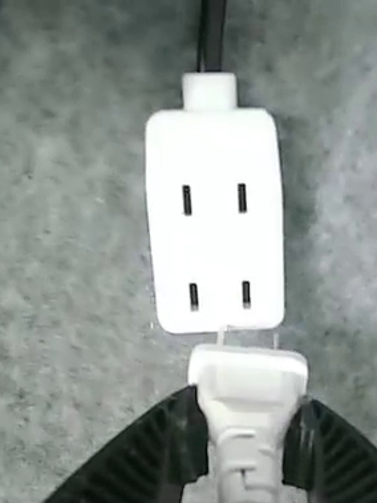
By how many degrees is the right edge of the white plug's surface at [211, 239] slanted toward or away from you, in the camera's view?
4 degrees toward me

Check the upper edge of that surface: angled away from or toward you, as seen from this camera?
toward me

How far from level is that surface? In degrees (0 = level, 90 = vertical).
6 degrees

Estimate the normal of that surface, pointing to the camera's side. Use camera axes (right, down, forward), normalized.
x=-0.10, y=0.21, z=-0.97

